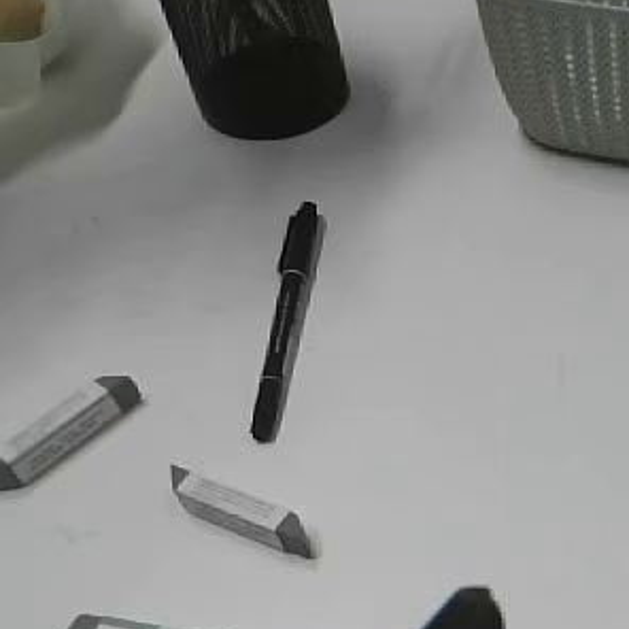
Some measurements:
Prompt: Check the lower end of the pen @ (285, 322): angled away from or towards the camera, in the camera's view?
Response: towards the camera

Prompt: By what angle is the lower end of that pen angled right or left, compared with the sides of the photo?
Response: 12 degrees left

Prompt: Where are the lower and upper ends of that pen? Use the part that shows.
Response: (261, 441) and (310, 202)

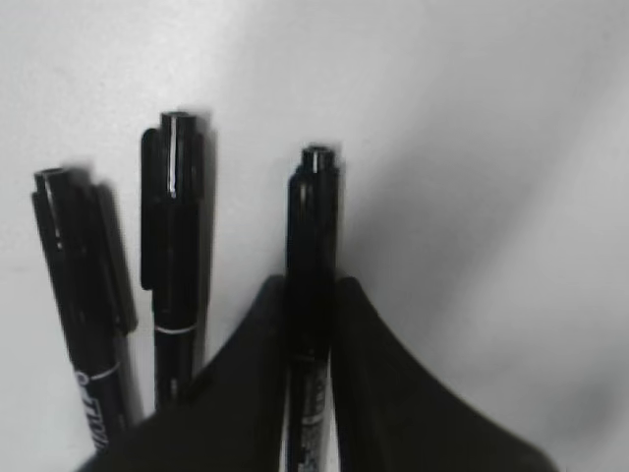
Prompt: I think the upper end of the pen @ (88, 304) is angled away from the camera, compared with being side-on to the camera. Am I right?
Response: no

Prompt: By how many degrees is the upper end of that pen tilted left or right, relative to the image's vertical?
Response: 10 degrees left

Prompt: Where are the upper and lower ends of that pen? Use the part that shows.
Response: (65, 168) and (111, 446)

